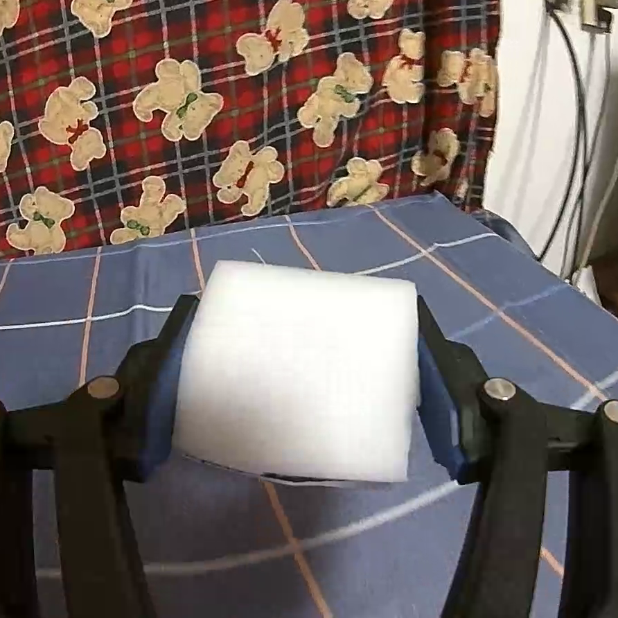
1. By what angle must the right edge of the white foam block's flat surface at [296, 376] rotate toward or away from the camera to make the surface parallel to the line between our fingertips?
turn it away from the camera by 3°
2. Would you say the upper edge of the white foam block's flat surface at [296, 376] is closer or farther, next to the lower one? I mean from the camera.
farther
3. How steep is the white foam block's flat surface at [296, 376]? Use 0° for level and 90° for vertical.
24°
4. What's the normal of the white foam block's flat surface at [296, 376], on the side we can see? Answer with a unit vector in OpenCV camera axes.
x=-0.03, y=-0.46, z=-0.89
